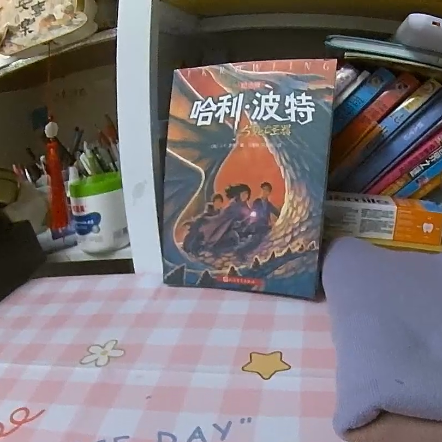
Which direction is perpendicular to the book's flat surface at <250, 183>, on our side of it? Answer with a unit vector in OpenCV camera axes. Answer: x=-0.43, y=0.06, z=-0.90
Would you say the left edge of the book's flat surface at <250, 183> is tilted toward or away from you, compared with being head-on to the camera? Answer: away
